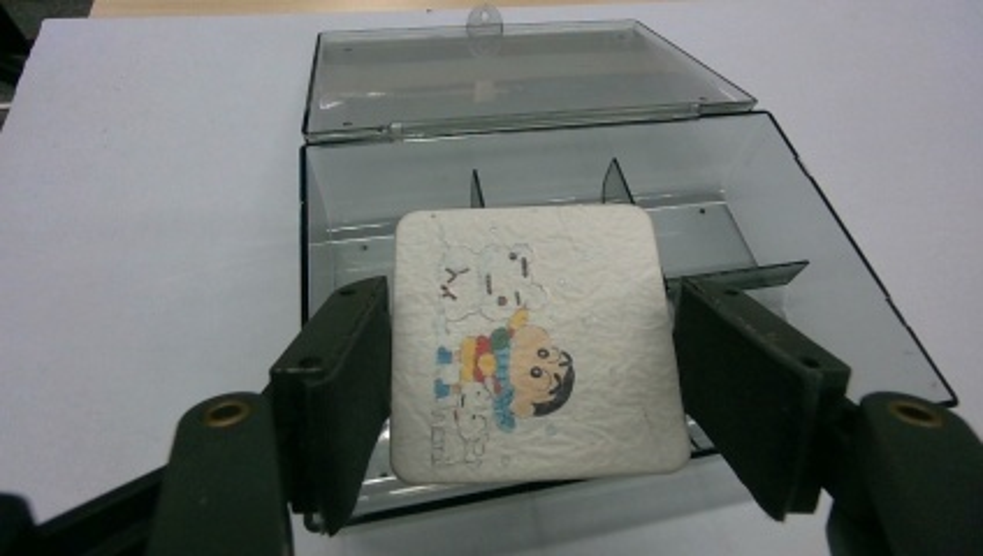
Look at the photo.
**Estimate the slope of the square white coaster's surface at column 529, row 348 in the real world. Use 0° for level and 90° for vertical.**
12 degrees

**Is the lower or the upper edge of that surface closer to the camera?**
lower

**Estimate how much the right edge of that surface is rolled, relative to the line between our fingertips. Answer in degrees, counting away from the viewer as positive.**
1

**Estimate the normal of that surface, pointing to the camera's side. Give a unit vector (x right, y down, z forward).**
x=0.01, y=-0.34, z=-0.94

